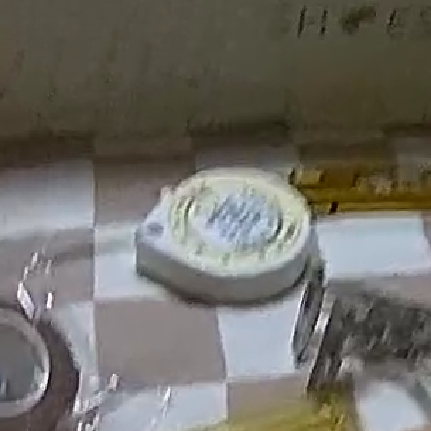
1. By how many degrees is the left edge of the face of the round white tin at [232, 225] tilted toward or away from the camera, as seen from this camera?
toward the camera by 5 degrees
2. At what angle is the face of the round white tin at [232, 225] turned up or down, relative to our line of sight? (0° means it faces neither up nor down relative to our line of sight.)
up by 46 degrees
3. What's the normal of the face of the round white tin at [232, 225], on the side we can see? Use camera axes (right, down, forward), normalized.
[0.05, -0.72, -0.69]
